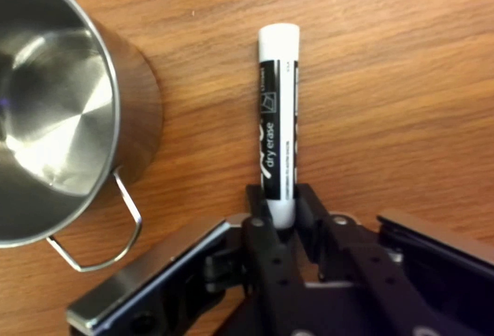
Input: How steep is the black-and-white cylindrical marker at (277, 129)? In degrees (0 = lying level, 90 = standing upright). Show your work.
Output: Ends: upper (277, 23); lower (278, 228)
Axis, lower to upper (right, down, forward): x=-0.01, y=-0.99, z=-0.12
Up: x=-0.03, y=0.10, z=-0.99
Result: 1°
